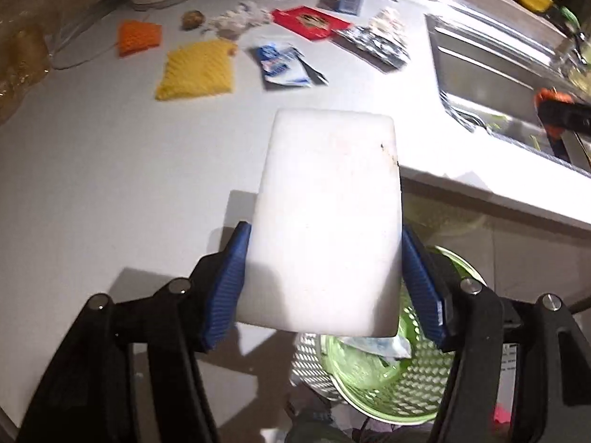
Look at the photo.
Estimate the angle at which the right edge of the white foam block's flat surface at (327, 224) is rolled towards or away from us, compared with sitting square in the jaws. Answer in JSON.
{"direction": "none", "degrees": 0}

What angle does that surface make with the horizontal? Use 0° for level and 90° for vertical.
10 degrees

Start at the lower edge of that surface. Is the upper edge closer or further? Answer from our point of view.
further

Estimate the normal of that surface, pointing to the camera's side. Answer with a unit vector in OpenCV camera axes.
(-0.07, -0.32, -0.95)

